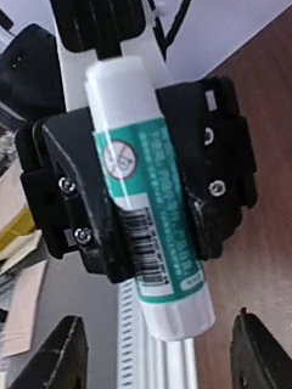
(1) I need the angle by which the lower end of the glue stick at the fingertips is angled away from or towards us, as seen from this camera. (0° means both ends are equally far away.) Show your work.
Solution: Ends: lower (x=185, y=338); upper (x=111, y=58)
Axis, upper to lower (right, down, forward): x=0.25, y=0.96, z=0.11
Result: Away by 8°
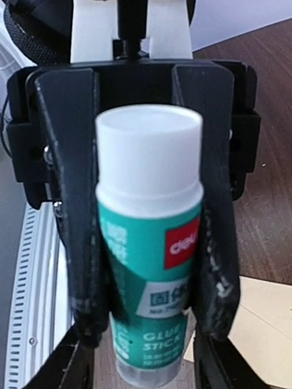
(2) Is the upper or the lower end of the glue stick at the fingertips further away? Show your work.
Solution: Ends: lower (x=149, y=387); upper (x=148, y=105)
Axis, upper to lower (right, down, forward): x=0.01, y=0.90, z=0.44
Result: Lower
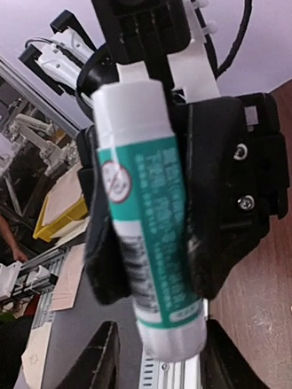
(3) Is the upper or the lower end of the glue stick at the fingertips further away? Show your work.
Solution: Ends: lower (x=176, y=361); upper (x=127, y=81)
Axis, upper to lower (right, down, forward): x=0.17, y=0.97, z=0.18
Result: Lower
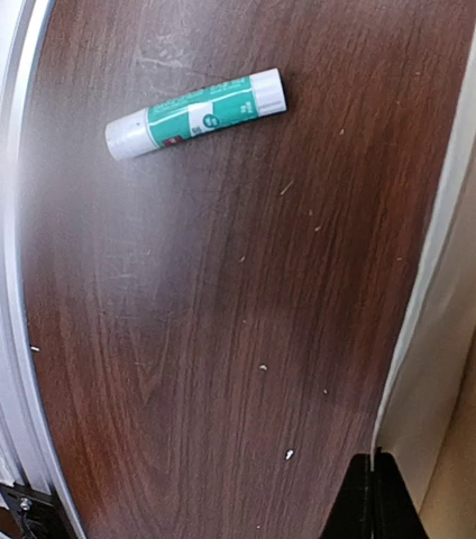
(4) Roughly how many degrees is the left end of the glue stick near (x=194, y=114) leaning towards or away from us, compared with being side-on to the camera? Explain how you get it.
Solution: Ends: left (x=108, y=146); right (x=282, y=89)
Axis, right to left (right, down, forward): x=-0.95, y=0.28, z=0.16
Result: Away by 10°
